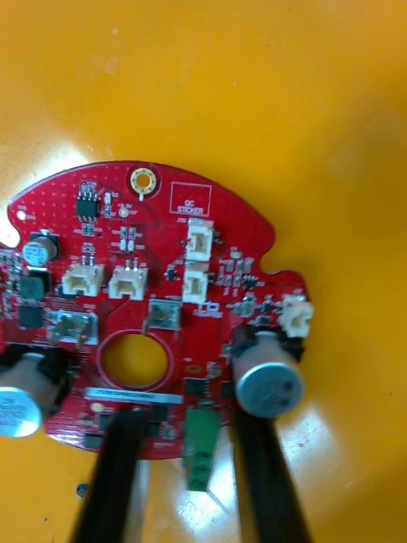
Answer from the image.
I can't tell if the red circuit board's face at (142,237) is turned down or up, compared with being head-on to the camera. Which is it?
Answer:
down
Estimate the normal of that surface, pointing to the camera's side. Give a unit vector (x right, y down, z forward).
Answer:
[0.01, 0.35, -0.94]
